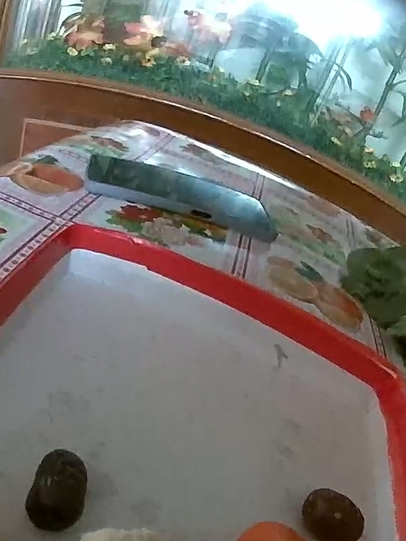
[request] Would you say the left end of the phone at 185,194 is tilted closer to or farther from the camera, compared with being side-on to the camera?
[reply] closer
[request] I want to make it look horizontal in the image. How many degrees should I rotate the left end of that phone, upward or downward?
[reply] turn it down by 17°
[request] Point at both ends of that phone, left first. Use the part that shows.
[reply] 87,169 and 279,228
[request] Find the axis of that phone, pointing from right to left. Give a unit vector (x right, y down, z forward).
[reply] (-0.92, -0.28, -0.27)
